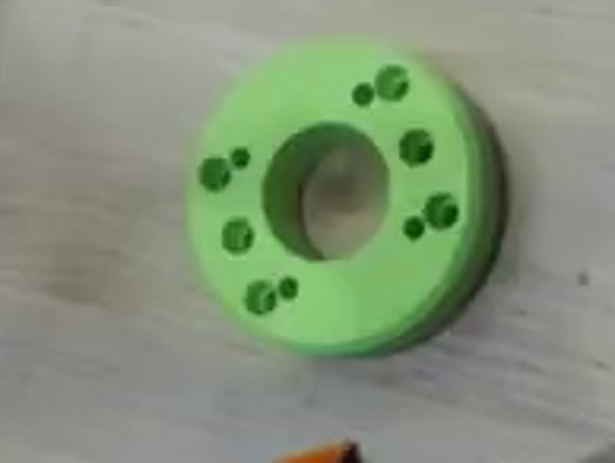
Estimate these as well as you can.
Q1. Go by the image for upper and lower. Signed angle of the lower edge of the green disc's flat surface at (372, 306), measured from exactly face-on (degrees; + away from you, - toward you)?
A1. -8

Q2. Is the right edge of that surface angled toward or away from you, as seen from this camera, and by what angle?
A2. 25° toward

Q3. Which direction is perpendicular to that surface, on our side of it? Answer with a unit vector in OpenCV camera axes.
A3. [-0.46, -0.18, -0.87]

